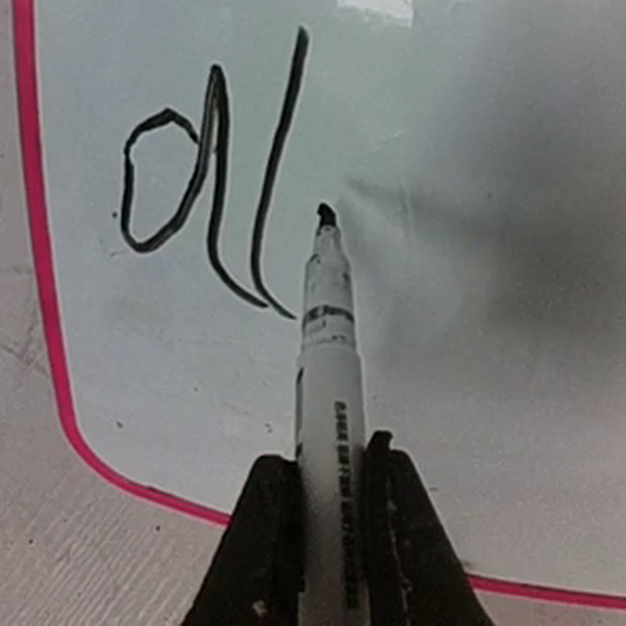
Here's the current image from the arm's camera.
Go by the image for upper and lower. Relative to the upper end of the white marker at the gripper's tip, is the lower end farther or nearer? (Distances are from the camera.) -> nearer
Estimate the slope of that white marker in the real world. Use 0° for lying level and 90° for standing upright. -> 28°
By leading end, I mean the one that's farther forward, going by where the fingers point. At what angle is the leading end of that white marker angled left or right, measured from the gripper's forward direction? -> 0°
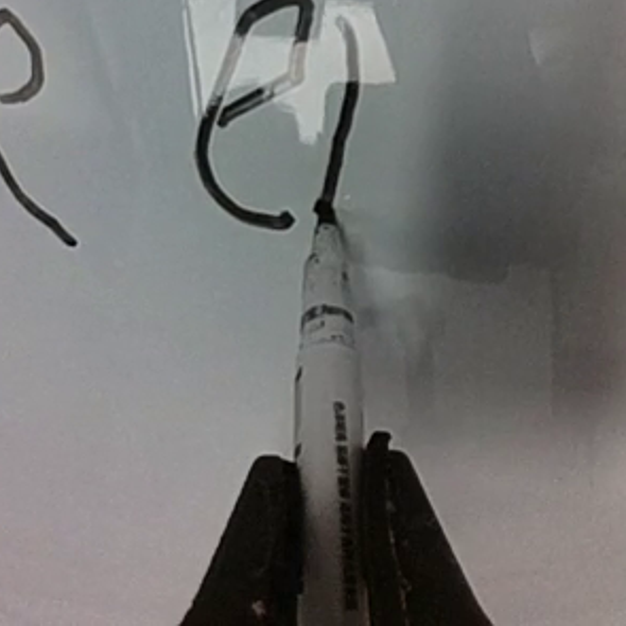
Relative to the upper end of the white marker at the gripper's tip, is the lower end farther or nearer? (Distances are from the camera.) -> nearer
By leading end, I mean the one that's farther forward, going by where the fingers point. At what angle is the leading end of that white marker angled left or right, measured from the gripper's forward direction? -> 1° left
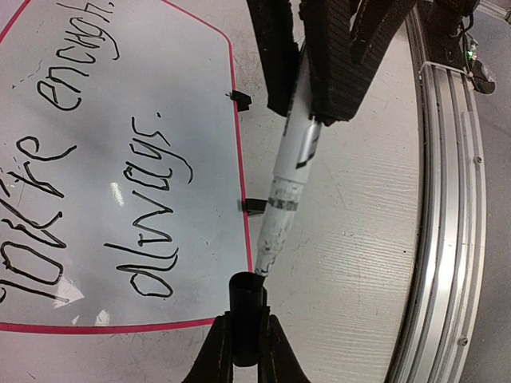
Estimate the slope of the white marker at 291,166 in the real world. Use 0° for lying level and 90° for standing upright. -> 26°
